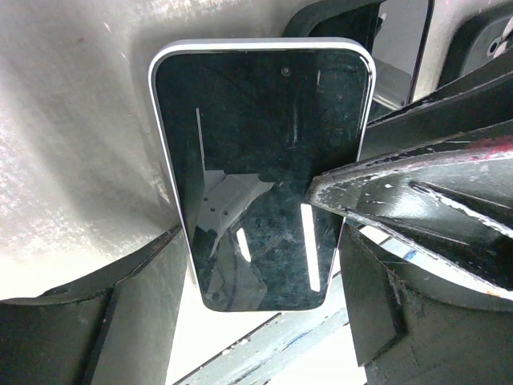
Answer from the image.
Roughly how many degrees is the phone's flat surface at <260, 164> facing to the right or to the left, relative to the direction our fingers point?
3 degrees to the right

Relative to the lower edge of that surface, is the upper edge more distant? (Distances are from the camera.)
no

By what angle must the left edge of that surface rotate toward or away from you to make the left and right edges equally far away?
turn it 2 degrees away from me

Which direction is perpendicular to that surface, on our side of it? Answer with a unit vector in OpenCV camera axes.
x=0.03, y=0.62, z=-0.78

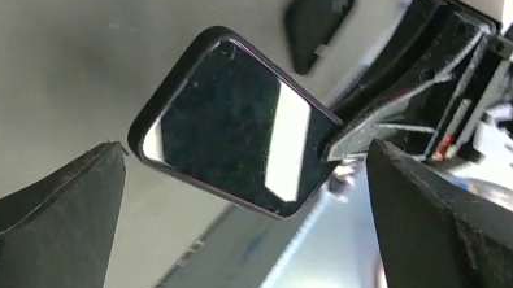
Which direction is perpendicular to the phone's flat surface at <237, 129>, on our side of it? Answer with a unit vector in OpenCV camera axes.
x=0.61, y=0.51, z=-0.61

